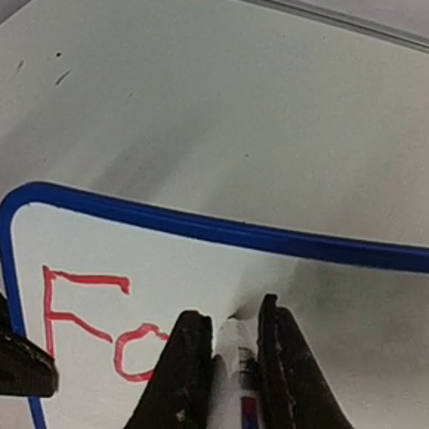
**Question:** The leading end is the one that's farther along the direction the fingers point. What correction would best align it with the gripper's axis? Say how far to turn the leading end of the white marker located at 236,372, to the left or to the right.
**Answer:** 0°

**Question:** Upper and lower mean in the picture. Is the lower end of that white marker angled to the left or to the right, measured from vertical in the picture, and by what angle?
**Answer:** 1° right

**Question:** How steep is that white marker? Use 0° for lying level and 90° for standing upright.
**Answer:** 37°

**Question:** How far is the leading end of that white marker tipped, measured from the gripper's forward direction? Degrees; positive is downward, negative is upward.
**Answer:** 22

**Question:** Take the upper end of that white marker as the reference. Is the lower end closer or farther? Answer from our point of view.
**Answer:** closer

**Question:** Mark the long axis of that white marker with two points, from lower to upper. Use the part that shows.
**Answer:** 236,428 and 235,317

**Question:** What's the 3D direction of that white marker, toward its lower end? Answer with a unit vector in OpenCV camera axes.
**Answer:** [-0.04, 0.35, -0.94]

